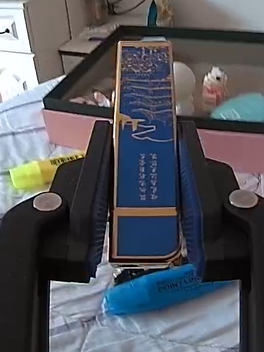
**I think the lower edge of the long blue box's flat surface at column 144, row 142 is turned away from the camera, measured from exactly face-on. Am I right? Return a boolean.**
False

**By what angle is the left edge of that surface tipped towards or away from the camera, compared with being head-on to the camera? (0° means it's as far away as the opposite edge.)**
Away from the camera by 1°

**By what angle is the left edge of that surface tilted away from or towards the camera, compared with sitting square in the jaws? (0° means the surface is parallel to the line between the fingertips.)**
Away from the camera by 2°

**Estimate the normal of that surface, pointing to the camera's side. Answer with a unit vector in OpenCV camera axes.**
[-0.05, -0.44, -0.89]

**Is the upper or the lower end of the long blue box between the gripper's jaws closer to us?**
The lower end

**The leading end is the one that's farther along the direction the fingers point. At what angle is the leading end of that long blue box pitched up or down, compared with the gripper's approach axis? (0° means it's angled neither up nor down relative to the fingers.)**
Up by 28°

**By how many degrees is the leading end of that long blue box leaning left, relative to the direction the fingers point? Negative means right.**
0

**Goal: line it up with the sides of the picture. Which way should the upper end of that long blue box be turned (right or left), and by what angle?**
0°

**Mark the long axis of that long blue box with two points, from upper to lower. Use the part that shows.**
column 146, row 39 and column 147, row 263

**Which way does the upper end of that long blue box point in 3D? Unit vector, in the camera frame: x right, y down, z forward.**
[0.02, -0.90, 0.44]

